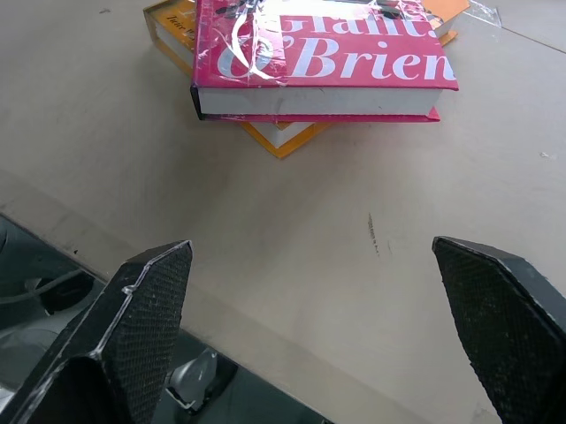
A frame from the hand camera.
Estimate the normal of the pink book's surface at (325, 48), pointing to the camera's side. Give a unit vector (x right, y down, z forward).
[0.09, -0.47, -0.88]
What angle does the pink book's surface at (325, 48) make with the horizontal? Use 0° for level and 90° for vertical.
2 deg
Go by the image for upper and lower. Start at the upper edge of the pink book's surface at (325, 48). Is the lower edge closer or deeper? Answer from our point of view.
Closer
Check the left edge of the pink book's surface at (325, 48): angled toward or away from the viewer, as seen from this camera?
Toward
